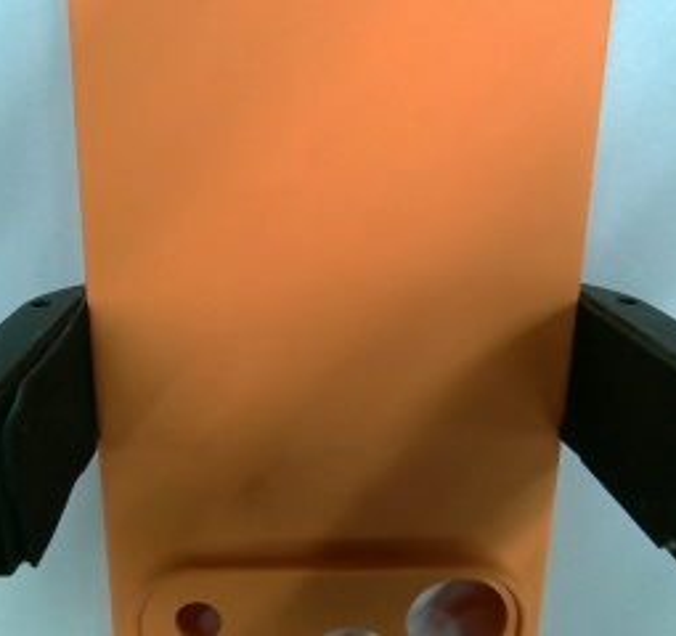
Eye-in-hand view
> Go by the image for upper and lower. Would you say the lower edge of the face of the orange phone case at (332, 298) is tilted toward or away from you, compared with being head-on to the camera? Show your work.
Normal (right, down, forward): (0.10, 0.22, -0.97)
Result: Away from me
